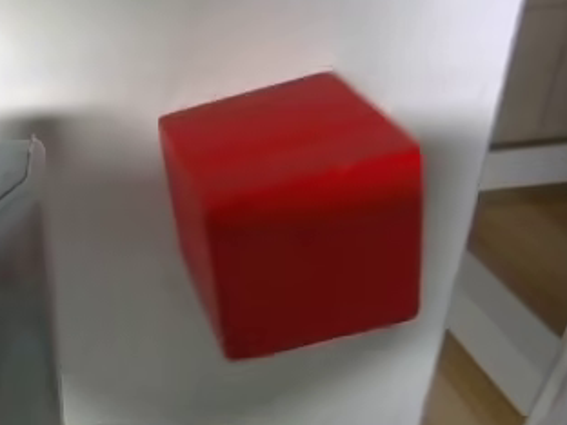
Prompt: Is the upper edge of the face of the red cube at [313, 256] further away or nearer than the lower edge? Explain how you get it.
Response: Normal (right, down, forward): x=0.33, y=0.48, z=-0.81
Result: Nearer

